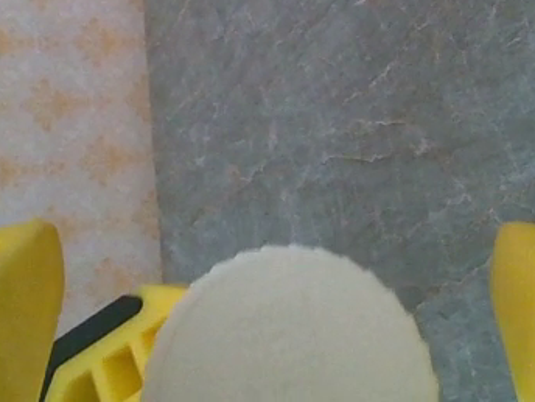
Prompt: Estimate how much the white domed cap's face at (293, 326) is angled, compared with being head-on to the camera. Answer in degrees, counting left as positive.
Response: 4

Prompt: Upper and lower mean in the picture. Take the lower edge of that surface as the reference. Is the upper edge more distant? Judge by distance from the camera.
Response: Yes

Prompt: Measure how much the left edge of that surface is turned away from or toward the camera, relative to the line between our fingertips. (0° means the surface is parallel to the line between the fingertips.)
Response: Away by 5°

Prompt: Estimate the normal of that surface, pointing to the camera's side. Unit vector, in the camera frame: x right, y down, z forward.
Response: x=-0.11, y=-0.32, z=-0.94

